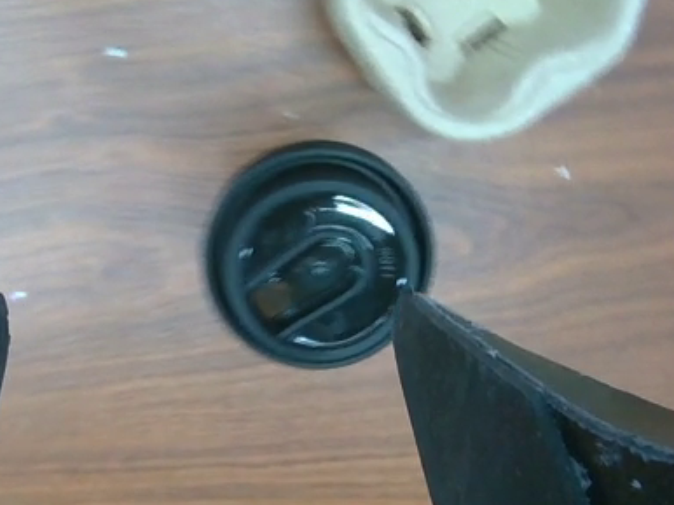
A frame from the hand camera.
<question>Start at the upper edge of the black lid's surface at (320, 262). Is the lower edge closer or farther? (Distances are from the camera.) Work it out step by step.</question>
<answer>Normal (right, down, forward): x=0.16, y=0.29, z=-0.94
Result: Farther.</answer>
